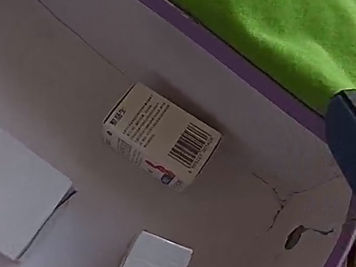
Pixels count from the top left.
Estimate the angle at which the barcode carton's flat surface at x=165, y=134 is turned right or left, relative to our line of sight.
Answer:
8 deg right
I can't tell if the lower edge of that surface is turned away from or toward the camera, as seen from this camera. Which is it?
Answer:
toward
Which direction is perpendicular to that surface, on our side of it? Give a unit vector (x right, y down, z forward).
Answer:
x=0.15, y=-0.30, z=-0.94
